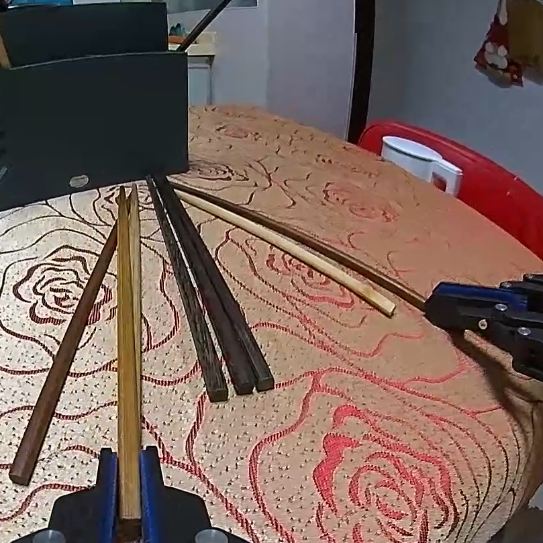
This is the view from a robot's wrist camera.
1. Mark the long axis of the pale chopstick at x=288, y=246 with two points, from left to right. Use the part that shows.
x=174, y=192 and x=396, y=311
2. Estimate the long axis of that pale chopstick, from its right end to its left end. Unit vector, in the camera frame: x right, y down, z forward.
(-0.76, -0.43, 0.49)
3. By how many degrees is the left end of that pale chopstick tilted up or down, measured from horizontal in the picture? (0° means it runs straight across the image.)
up by 28 deg
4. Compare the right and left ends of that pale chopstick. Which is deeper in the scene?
the left end
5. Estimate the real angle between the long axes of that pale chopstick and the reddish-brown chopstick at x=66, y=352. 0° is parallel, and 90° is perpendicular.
44 deg
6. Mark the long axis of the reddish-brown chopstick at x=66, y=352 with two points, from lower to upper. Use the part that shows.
x=16, y=484 and x=120, y=222
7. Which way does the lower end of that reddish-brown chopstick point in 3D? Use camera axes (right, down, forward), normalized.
(0.11, 0.52, -0.85)
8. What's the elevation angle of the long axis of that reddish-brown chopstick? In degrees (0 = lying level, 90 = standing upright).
0 deg
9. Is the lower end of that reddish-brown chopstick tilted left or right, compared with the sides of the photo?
left
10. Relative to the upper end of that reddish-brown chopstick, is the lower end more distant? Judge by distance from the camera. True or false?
false
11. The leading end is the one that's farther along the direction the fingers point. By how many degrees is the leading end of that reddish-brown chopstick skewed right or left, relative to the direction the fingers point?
right by 12 deg
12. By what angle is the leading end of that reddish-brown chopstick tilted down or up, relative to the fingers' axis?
up by 30 deg
